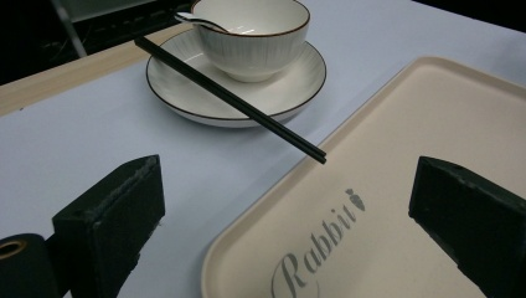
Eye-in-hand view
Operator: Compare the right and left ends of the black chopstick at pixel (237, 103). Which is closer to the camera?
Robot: right
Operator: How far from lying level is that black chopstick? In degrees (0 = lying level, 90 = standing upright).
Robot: 4 degrees
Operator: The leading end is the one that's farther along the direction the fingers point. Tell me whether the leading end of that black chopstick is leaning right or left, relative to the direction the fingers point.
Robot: left
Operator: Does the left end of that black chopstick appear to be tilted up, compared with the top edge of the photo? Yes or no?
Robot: yes
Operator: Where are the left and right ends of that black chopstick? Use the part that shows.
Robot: (135, 38) and (326, 160)
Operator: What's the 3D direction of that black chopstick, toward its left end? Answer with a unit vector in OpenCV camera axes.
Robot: x=-0.77, y=-0.53, z=0.34
